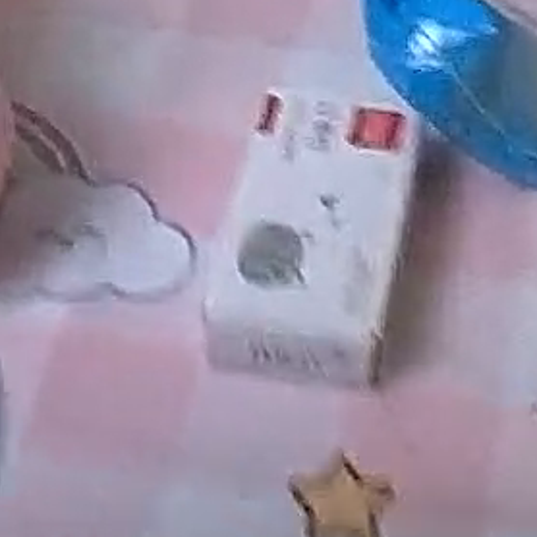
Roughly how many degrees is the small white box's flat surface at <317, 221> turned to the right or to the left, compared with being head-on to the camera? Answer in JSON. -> {"direction": "left", "degrees": 2}
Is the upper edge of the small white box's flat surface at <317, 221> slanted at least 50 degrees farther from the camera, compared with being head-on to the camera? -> no
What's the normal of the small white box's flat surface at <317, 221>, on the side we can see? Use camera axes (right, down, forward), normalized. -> [-0.05, -0.60, -0.80]
